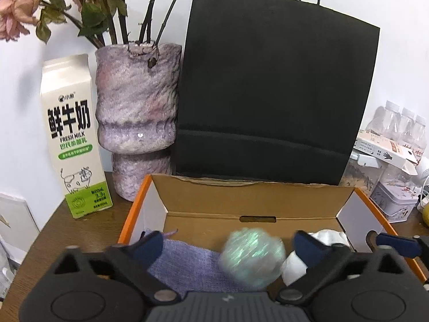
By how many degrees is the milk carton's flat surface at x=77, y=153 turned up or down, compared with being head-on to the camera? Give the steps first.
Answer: Normal (right, down, forward): (0.59, 0.40, -0.70)
Result: 21 degrees down.
